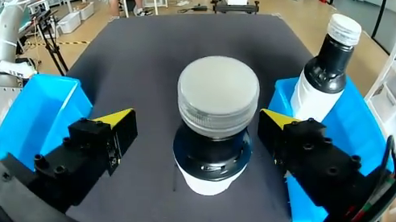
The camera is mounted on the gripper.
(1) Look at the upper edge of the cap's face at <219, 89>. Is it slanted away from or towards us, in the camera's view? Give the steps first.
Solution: Normal (right, down, forward): [-0.04, -0.49, -0.87]
Result: away from us
